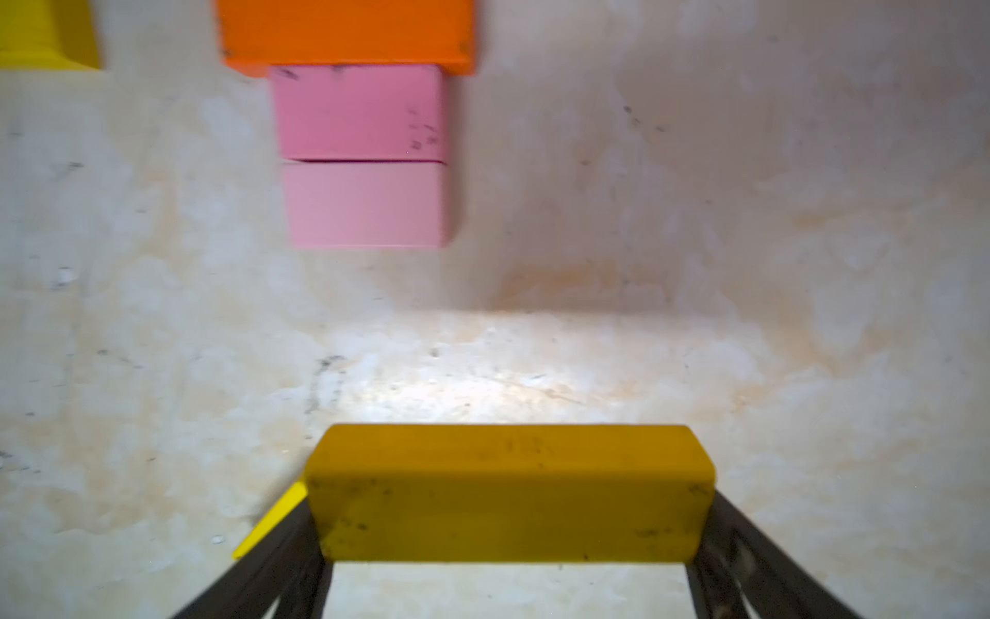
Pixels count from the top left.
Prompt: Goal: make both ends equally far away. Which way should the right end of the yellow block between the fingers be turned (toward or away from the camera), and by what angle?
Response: 0 deg

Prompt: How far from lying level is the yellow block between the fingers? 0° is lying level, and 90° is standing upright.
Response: 2 deg

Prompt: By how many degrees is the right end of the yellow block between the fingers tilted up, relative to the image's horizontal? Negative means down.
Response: 1

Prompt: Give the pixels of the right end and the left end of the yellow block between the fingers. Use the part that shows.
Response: (720, 491) and (298, 502)

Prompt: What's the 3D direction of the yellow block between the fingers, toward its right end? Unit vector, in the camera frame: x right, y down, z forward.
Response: x=1.00, y=-0.03, z=-0.02

